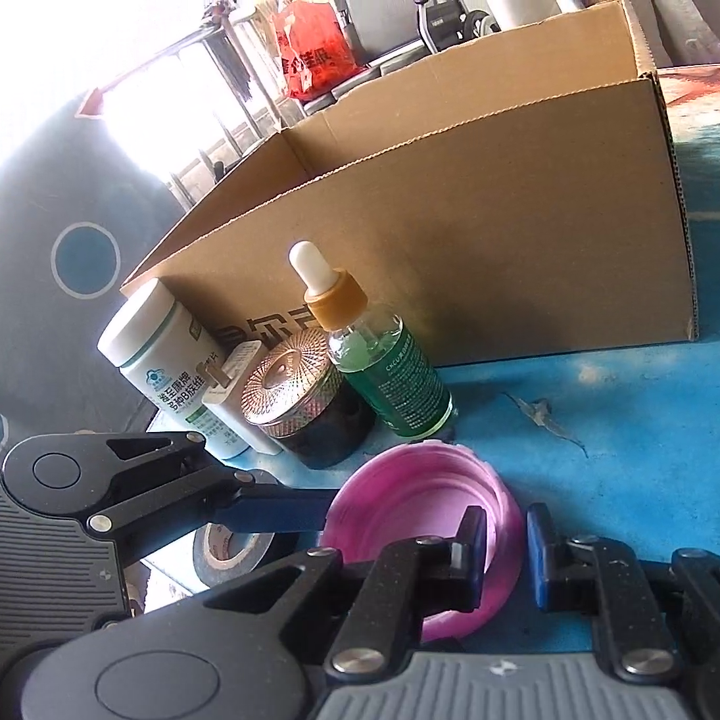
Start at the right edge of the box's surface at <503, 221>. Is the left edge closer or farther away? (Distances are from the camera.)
Farther away.
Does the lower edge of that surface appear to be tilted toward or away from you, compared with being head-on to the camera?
Away from me.
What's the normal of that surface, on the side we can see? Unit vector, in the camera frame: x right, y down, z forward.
(-0.33, 0.76, -0.56)
